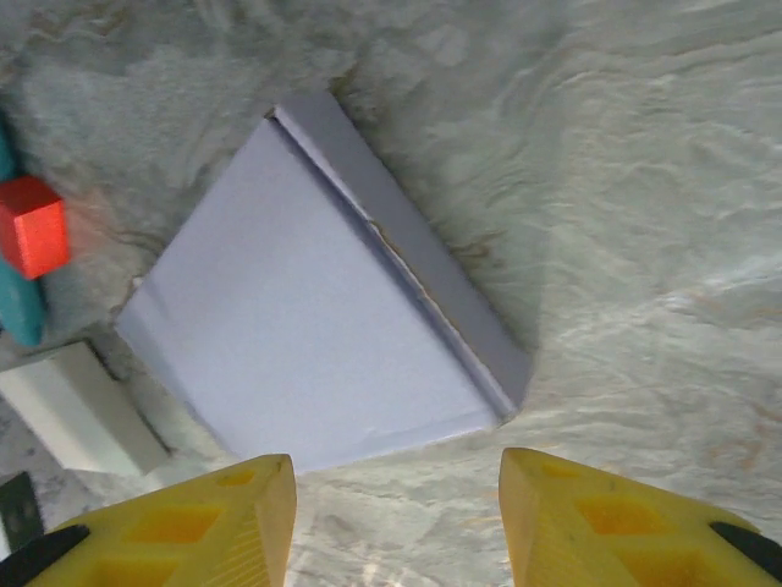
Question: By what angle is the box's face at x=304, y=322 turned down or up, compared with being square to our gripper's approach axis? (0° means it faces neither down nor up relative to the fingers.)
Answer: 8 degrees down.

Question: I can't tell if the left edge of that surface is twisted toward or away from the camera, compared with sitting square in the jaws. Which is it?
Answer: Away.

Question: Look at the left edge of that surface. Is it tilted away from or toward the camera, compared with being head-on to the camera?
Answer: Away.

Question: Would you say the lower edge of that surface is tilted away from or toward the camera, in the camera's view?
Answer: Away.

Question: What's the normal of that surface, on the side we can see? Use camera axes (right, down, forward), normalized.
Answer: [-0.48, 0.48, -0.73]

